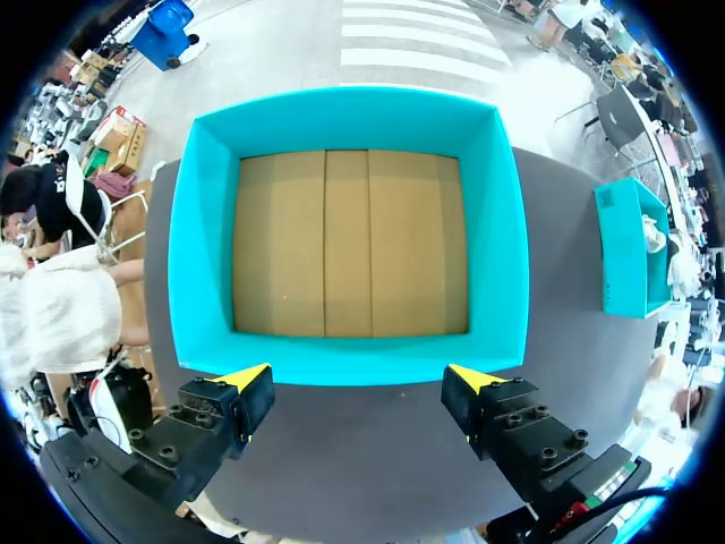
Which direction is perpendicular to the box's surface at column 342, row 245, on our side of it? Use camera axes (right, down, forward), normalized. (0.02, -0.02, -1.00)
